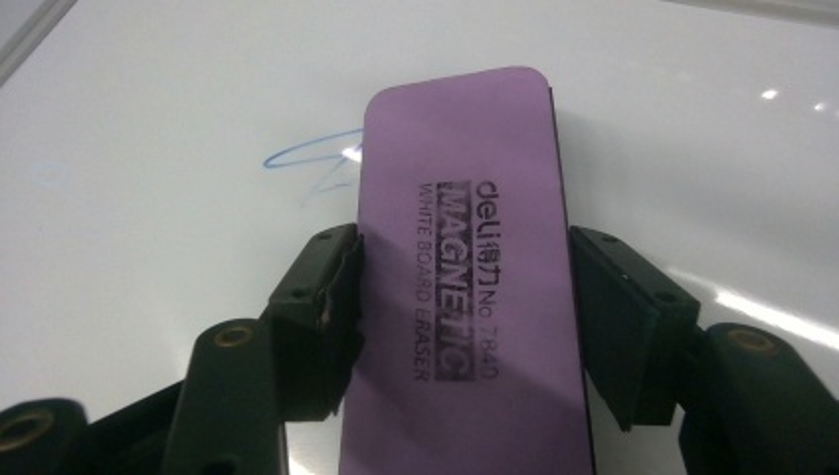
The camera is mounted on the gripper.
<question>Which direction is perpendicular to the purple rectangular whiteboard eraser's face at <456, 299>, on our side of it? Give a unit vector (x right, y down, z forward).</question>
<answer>(-0.25, -0.32, -0.91)</answer>
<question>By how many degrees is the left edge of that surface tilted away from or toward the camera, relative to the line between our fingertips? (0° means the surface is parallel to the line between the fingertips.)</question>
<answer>away from the camera by 15°</answer>
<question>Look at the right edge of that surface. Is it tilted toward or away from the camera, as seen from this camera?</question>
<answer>toward the camera</answer>
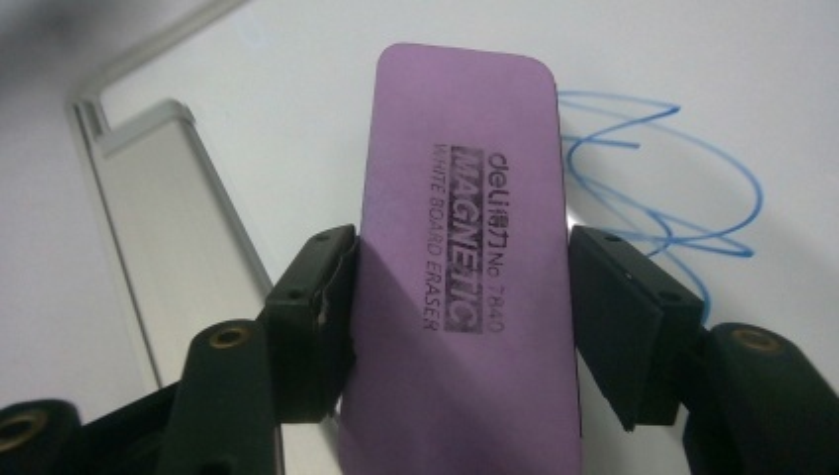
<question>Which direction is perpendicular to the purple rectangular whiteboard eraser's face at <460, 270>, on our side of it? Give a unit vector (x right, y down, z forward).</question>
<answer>(0.03, -0.30, -0.95)</answer>
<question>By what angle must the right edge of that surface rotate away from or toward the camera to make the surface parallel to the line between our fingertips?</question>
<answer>turn it toward the camera by 1°</answer>
